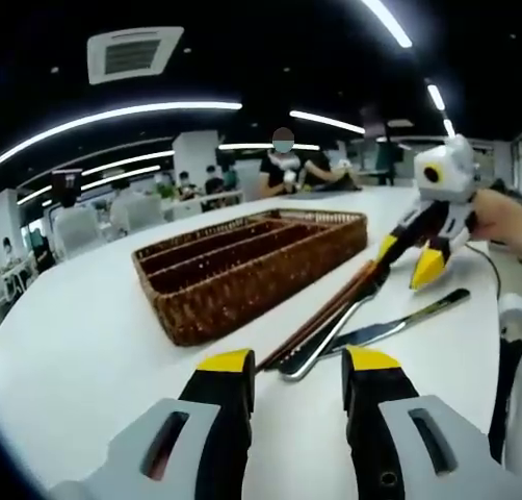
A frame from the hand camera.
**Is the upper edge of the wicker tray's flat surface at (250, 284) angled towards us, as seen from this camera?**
yes

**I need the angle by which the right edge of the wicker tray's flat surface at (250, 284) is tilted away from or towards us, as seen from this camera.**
34° away

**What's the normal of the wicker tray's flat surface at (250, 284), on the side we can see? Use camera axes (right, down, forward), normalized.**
x=0.58, y=0.09, z=-0.81

